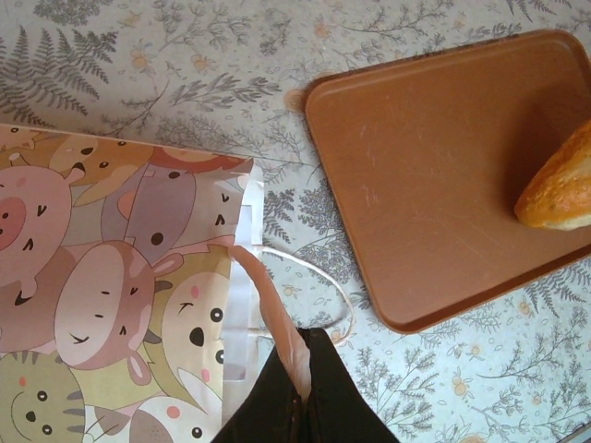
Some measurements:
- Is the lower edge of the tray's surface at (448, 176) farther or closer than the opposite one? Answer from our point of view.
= Closer.
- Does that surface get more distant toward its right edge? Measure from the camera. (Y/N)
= Y
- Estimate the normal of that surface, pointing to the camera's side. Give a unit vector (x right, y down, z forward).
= (0.19, -0.15, -0.97)
